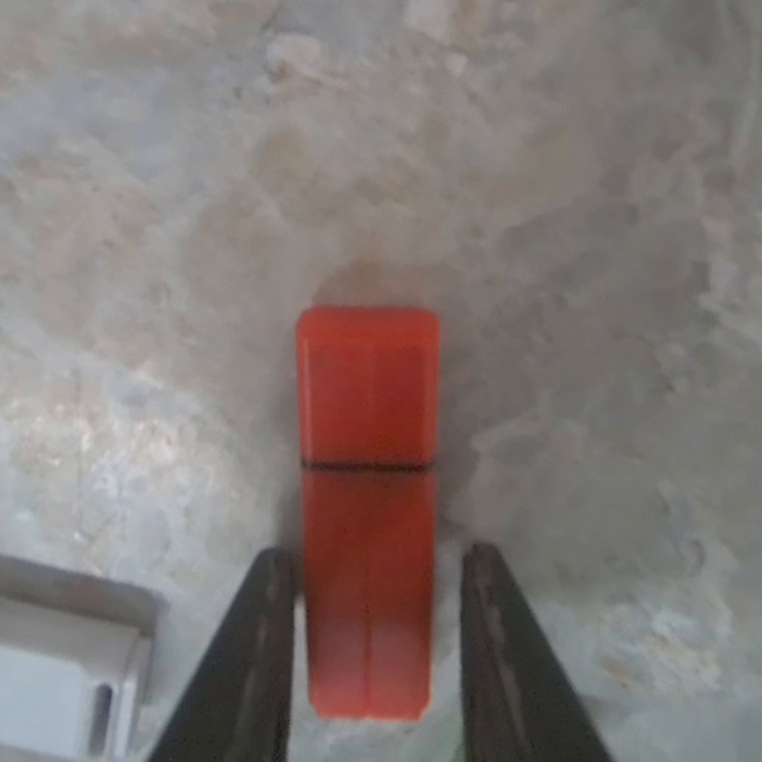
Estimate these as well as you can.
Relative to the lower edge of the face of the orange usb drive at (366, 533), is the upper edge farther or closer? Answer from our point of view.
Closer
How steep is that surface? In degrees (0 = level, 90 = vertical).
2°
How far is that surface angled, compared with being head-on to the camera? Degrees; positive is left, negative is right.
2
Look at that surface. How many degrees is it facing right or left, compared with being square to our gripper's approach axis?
1° left
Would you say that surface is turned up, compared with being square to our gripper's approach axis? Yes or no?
Yes
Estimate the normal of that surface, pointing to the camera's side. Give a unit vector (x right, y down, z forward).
[-0.01, 0.45, -0.89]
